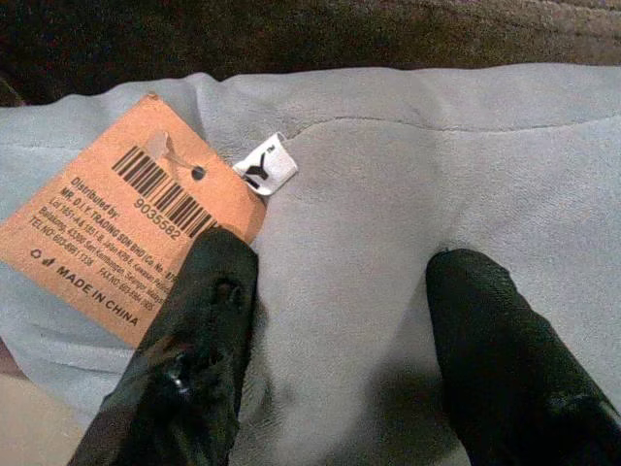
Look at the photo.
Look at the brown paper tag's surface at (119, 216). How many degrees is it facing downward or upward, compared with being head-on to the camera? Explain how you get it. Normal (right, down, forward): x=0.37, y=-0.02, z=-0.93
Result: Up by 3 degrees
